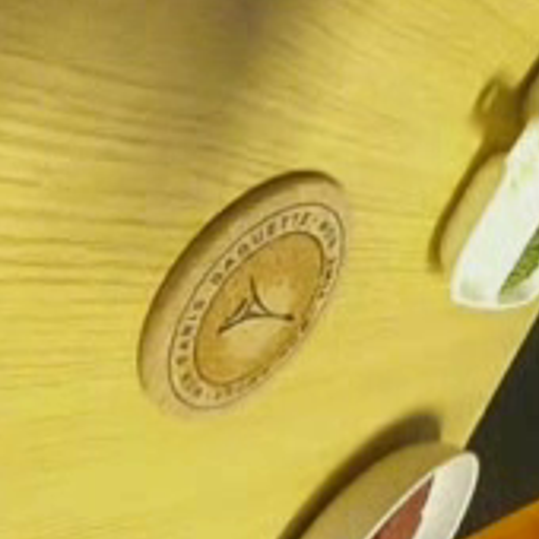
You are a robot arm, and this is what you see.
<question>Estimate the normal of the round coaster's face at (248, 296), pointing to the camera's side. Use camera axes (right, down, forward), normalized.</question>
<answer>(0.71, 0.47, -0.52)</answer>
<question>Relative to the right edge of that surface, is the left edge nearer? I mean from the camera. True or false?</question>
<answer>true</answer>
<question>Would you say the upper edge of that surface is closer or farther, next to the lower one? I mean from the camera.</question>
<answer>closer</answer>
